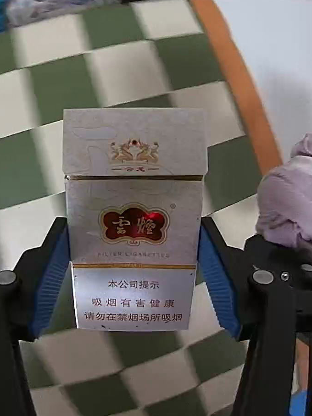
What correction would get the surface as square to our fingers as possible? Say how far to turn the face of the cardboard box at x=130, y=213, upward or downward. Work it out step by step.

Normal (right, down, forward): [0.05, 0.29, -0.95]
Fingers: [-0.09, -0.46, 0.89]
Result: turn it downward by 10 deg

